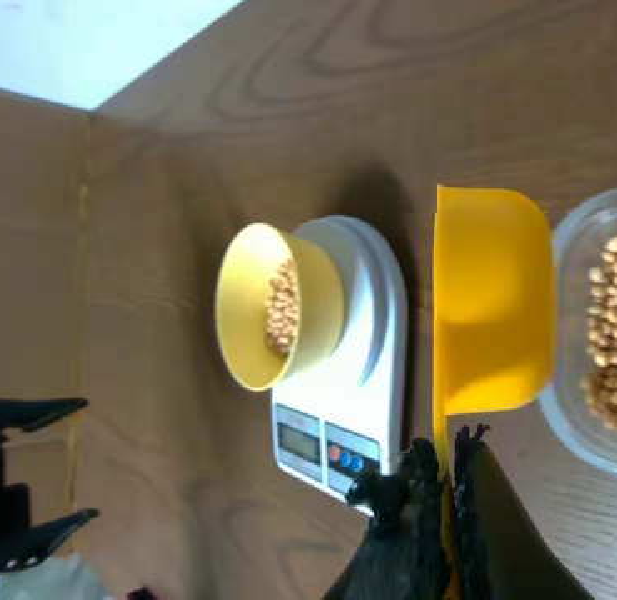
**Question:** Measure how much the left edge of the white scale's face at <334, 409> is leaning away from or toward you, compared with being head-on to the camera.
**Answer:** 55° away

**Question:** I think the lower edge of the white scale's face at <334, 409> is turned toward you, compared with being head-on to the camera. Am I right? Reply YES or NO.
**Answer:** NO

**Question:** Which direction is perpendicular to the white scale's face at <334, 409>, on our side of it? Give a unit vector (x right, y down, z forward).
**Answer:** x=-0.83, y=0.10, z=-0.56

